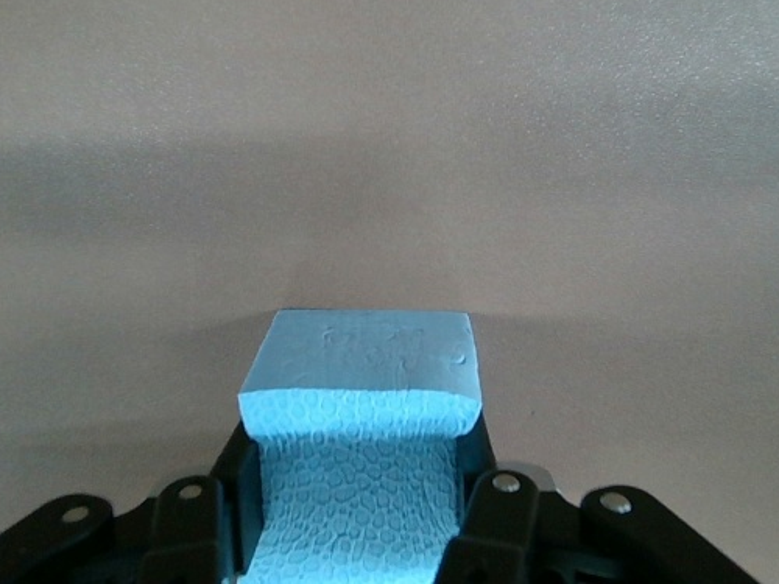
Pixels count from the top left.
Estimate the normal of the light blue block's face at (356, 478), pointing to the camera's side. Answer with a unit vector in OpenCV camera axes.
x=0.02, y=0.10, z=-0.99
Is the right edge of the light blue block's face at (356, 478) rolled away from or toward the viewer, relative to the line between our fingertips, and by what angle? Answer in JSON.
{"direction": "away", "degrees": 2}
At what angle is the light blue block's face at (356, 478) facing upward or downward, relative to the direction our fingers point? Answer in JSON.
{"direction": "up", "degrees": 8}
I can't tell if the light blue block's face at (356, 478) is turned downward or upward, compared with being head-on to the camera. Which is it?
Down
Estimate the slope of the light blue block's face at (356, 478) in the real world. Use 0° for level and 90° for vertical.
10°
